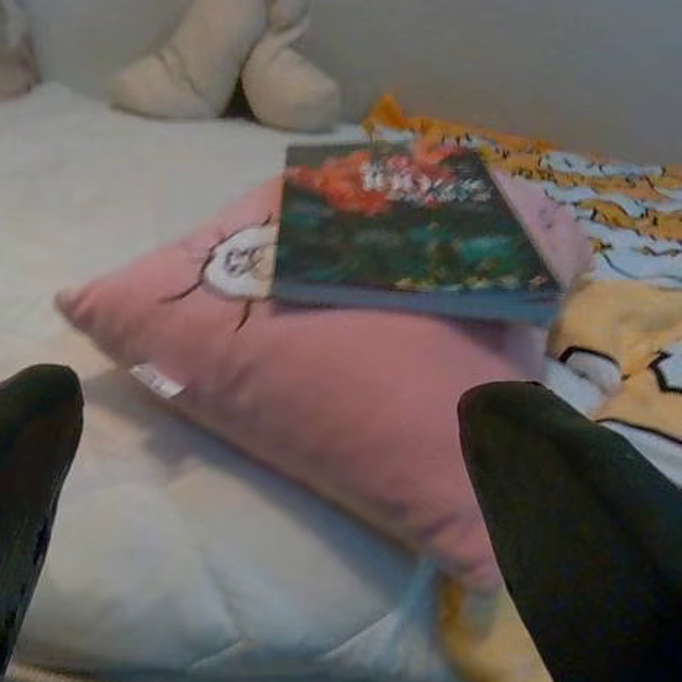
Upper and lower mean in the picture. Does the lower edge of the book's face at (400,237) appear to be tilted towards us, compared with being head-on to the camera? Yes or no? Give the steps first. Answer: Normal (right, down, forward): [0.09, -0.78, -0.62]
Result: yes
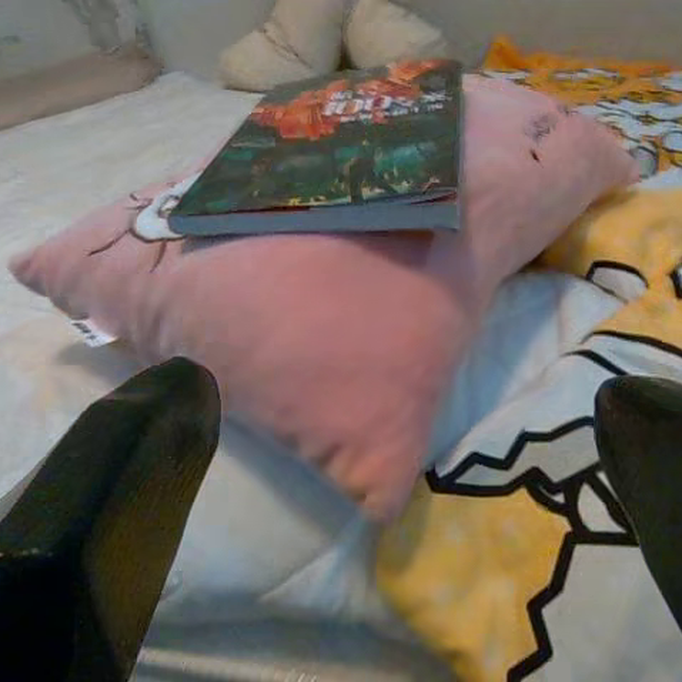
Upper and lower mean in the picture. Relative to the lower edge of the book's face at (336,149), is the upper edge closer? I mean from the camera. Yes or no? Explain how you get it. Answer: Normal (right, down, forward): [-0.20, -0.74, -0.64]
Result: no
